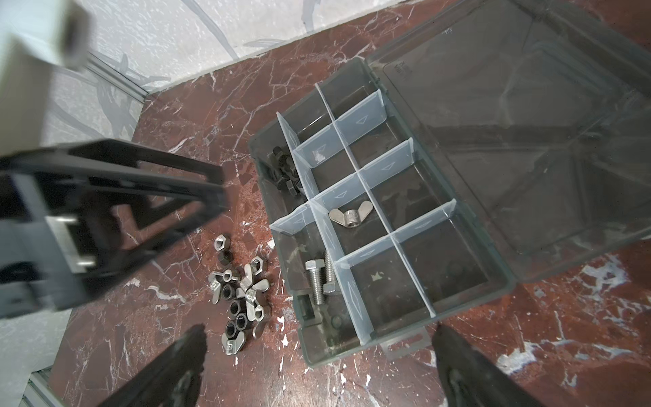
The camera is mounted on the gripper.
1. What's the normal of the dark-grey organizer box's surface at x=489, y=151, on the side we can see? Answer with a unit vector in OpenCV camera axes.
(-0.39, -0.29, -0.87)
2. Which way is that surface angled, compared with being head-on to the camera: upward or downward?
up
